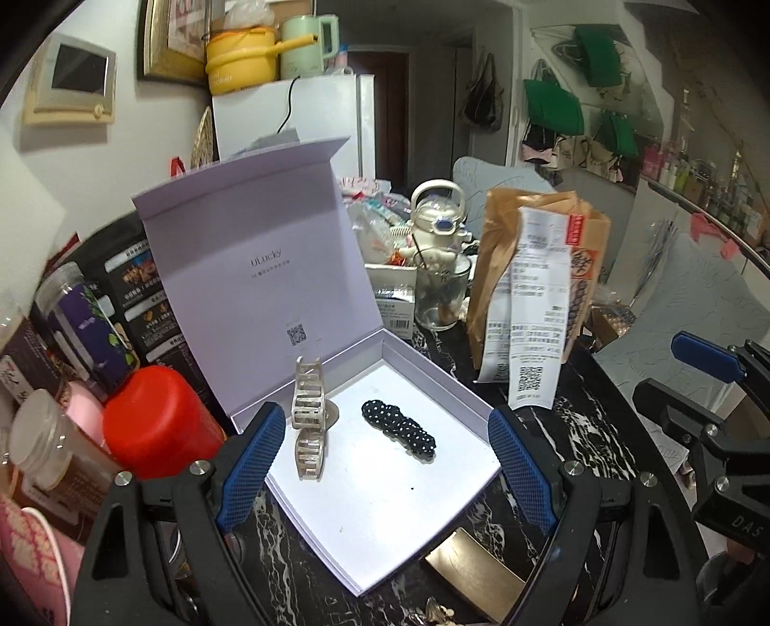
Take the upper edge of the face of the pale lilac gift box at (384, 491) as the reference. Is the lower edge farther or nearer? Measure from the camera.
Nearer
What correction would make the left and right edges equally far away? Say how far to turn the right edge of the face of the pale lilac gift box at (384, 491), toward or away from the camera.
0 degrees
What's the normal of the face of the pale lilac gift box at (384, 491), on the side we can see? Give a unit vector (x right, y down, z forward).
(0.00, -0.78, -0.63)
